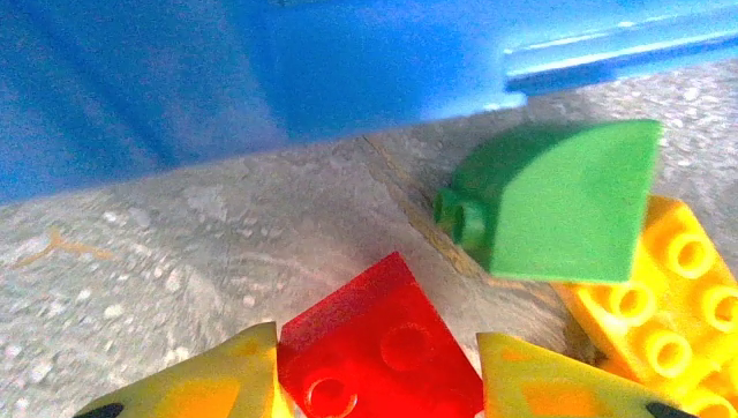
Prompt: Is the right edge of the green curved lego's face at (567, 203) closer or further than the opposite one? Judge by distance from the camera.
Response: further

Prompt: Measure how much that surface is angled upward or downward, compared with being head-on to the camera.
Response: down by 11 degrees

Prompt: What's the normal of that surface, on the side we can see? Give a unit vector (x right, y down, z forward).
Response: x=0.09, y=0.18, z=-0.98

